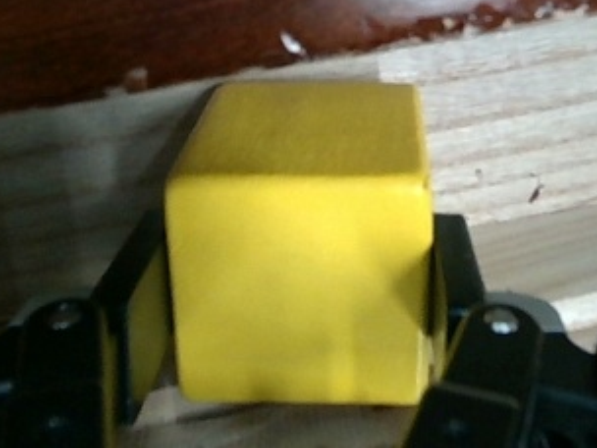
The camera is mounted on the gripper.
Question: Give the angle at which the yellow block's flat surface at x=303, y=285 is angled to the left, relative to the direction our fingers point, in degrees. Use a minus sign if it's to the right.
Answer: 0

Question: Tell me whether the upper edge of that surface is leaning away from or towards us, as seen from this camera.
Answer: towards

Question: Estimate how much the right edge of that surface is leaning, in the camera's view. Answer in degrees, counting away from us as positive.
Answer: -4

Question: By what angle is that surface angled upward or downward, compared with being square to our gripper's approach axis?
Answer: down by 3°

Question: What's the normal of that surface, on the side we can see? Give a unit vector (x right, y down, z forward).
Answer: [-0.06, 0.47, -0.88]

